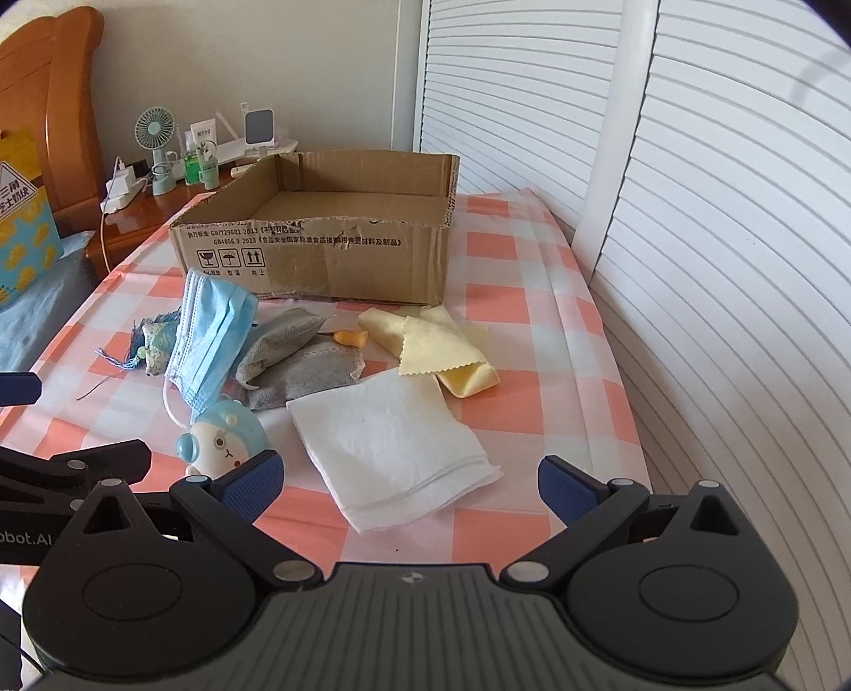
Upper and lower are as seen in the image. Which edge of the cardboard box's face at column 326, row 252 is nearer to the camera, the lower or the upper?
Upper.
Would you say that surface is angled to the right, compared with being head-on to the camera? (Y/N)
N
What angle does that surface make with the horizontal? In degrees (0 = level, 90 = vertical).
89°.
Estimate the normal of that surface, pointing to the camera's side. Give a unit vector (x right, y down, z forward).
(-0.08, 0.67, -0.73)
